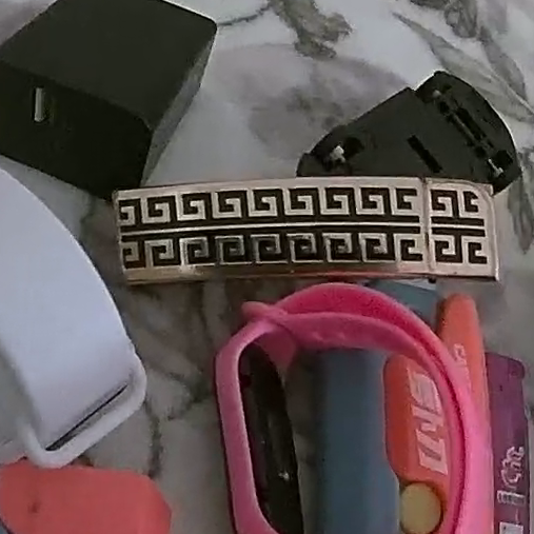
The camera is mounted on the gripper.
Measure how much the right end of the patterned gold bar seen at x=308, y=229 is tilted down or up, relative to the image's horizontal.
Up by 1 degree.

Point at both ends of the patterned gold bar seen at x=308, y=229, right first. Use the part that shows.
x=497, y=232 and x=117, y=241

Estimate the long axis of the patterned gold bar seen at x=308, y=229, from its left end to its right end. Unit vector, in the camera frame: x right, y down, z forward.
x=1.00, y=-0.06, z=-0.02

